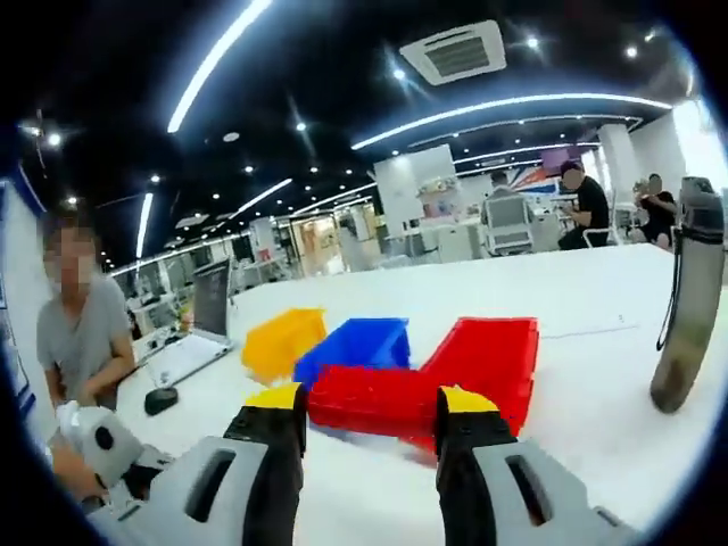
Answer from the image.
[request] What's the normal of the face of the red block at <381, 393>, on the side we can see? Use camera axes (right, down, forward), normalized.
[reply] [-0.09, -0.96, -0.27]
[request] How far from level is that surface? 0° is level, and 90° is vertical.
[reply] 10°.
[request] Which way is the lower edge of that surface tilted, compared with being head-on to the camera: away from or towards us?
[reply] Towards.
